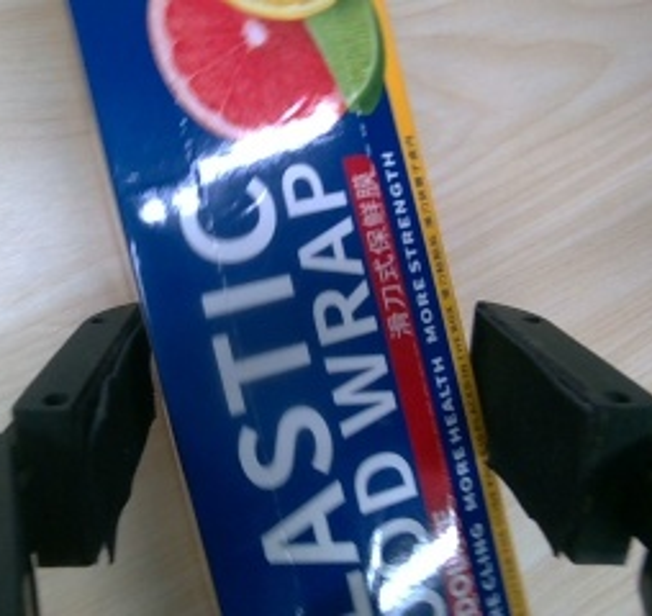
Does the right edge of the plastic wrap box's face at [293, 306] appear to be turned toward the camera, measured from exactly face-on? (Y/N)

N

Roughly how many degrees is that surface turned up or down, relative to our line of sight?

up by 3 degrees

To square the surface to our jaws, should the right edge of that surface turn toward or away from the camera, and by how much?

turn it toward the camera by 8 degrees

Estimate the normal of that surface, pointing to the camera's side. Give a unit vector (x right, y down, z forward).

x=0.25, y=-0.05, z=-0.97

